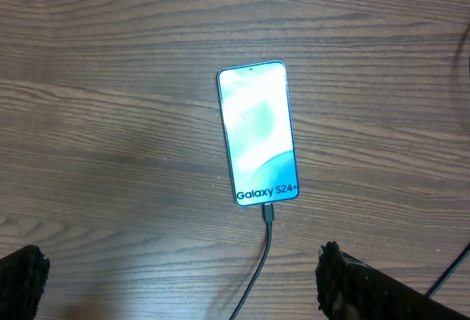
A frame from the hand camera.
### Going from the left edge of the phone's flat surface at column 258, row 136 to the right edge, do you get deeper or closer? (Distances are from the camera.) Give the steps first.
Normal (right, down, forward): x=0.15, y=0.12, z=-0.98
Result: Deeper.

